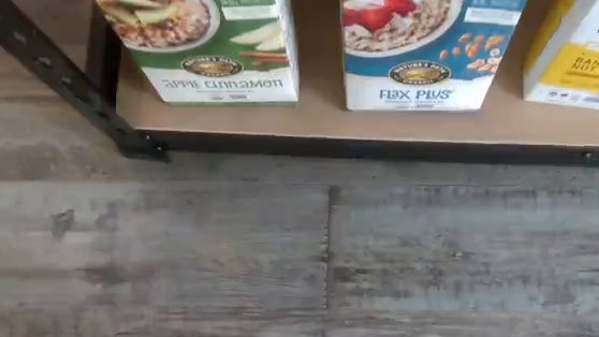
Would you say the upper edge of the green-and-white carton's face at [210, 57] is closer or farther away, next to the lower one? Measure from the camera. Closer
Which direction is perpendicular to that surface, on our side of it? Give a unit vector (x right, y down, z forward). [-0.01, 0.95, -0.30]
